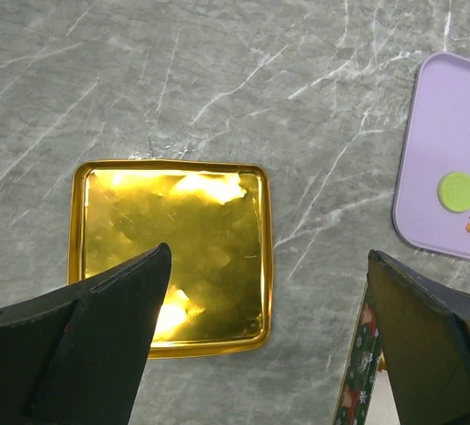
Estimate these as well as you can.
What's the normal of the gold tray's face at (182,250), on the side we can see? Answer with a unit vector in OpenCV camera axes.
x=0.05, y=-0.06, z=-1.00
